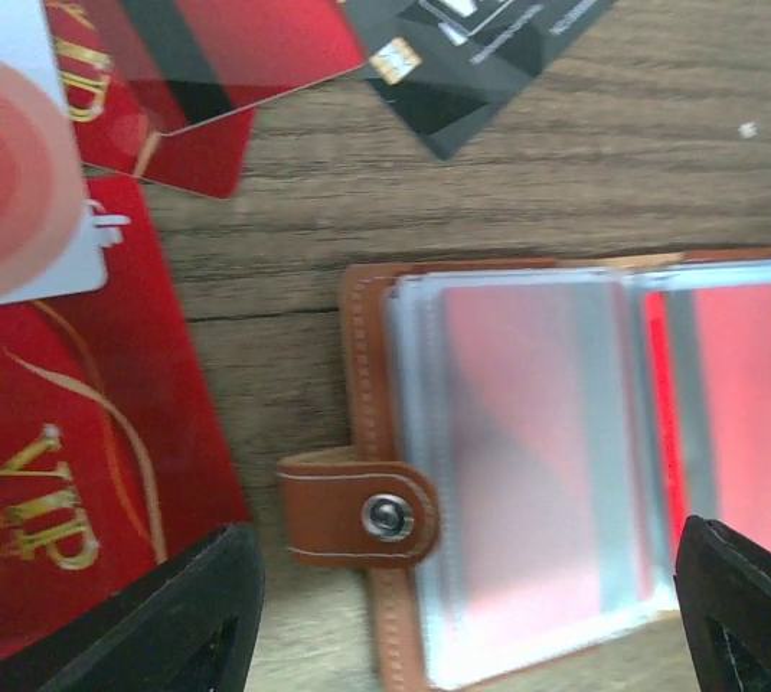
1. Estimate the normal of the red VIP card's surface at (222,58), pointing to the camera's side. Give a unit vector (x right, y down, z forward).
x=0.21, y=-0.06, z=-0.98
